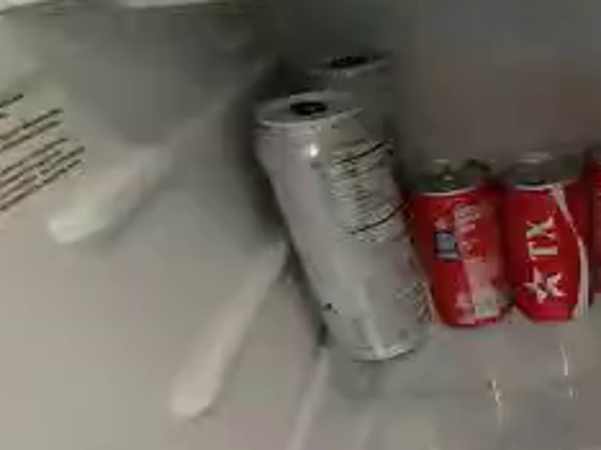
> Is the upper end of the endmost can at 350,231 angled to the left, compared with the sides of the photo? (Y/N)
Y
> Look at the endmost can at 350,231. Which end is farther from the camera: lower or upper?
lower
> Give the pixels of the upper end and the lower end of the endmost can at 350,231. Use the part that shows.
301,92 and 395,355
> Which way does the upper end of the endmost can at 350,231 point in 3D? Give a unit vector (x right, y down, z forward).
[-0.30, -0.89, -0.35]
